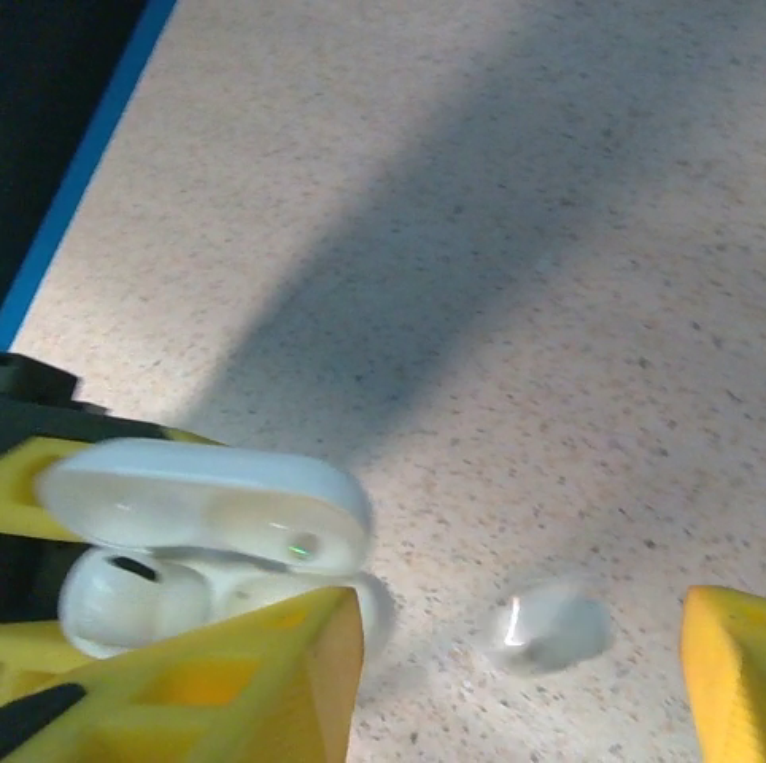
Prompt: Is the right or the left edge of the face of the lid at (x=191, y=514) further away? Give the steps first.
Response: Normal (right, down, forward): [-0.30, 0.49, -0.82]
Result: left

